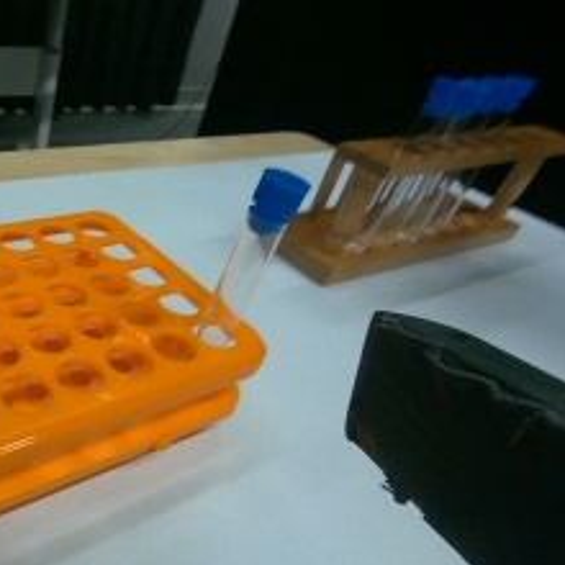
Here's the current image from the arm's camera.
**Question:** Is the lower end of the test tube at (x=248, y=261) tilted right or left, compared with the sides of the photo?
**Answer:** Left.

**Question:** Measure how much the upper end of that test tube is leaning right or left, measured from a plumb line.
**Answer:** Right by 1°.

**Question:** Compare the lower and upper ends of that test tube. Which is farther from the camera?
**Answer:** The lower end.

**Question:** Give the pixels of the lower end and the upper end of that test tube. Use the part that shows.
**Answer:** (x=210, y=344) and (x=288, y=172)

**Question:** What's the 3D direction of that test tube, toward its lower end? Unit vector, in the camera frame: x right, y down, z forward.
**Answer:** x=-0.37, y=0.80, z=0.48

